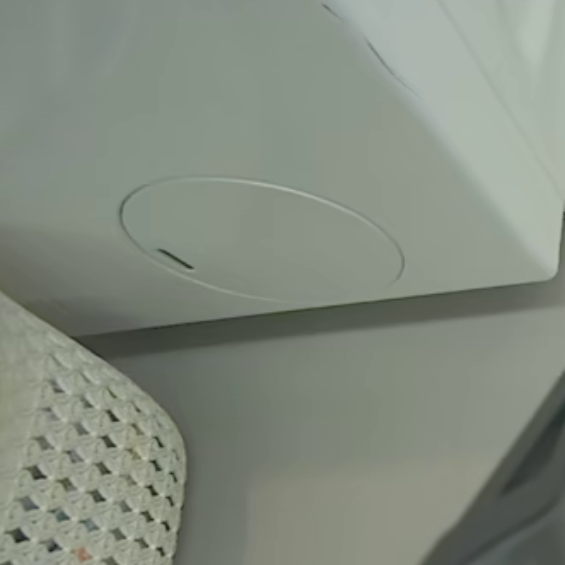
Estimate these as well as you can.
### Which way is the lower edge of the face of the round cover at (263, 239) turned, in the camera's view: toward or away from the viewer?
away

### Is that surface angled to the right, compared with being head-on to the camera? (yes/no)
no

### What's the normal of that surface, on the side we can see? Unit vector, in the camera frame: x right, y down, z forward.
(-0.16, 0.87, -0.46)

